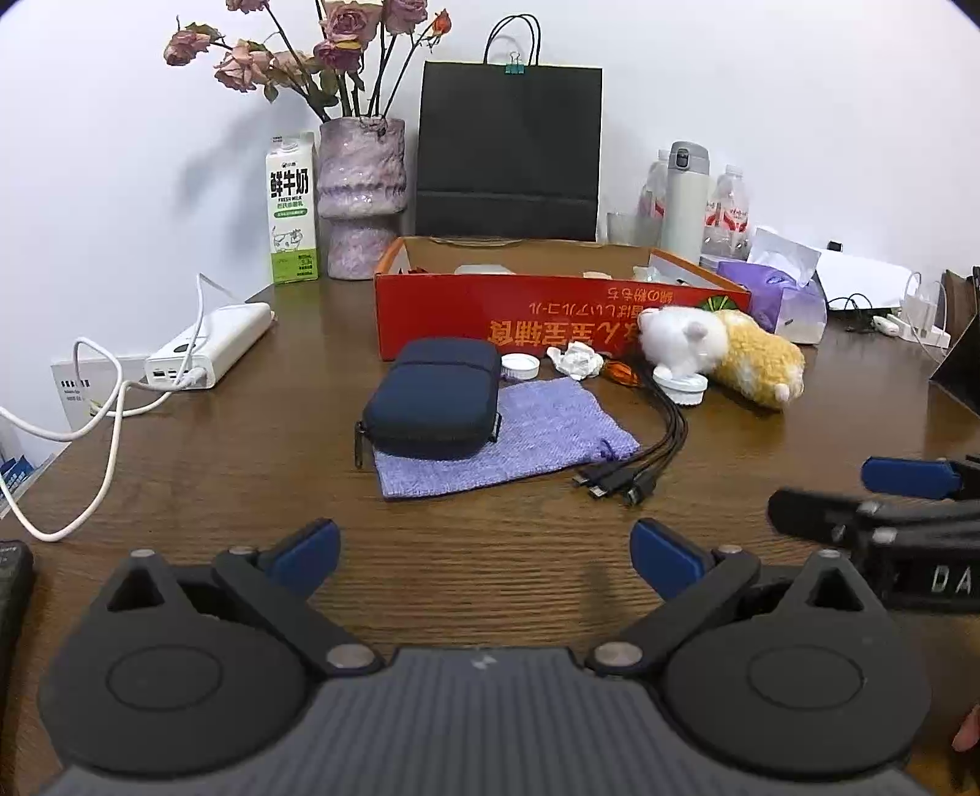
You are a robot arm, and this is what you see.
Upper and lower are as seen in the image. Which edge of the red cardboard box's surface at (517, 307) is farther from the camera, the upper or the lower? Lower
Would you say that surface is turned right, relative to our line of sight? Yes
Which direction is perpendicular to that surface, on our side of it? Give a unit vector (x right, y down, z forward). x=0.09, y=0.50, z=-0.86
